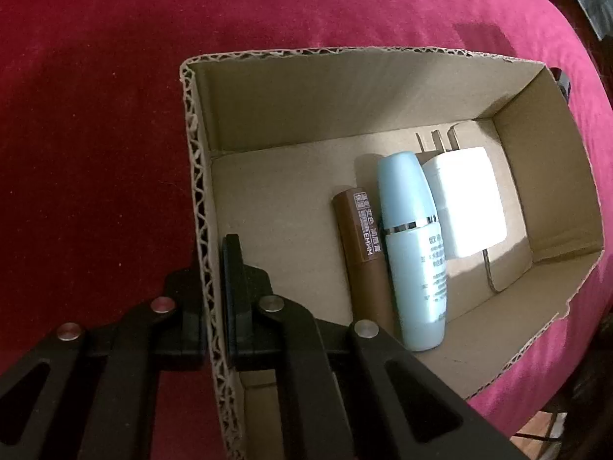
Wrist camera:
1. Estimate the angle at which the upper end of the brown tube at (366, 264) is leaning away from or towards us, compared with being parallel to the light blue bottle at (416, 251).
1 degree towards
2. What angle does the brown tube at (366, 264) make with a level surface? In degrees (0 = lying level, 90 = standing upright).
2 degrees
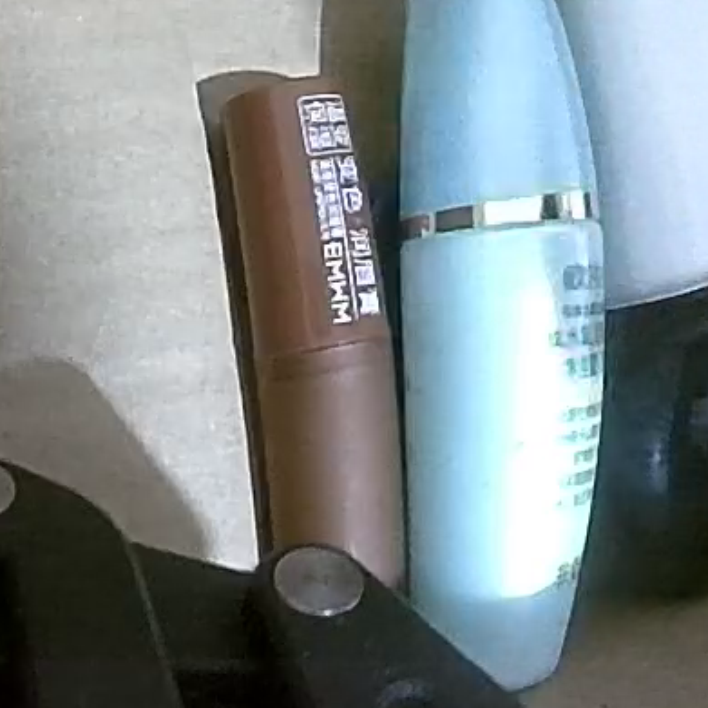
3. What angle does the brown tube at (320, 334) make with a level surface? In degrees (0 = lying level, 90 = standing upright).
3 degrees
